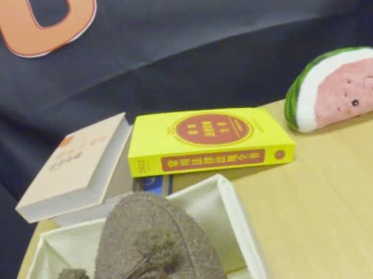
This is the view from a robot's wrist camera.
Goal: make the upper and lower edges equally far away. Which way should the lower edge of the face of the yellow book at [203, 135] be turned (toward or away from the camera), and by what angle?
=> Turn it away from the camera by 61 degrees
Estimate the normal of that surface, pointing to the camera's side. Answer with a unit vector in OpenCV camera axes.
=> [-0.05, -0.86, -0.50]
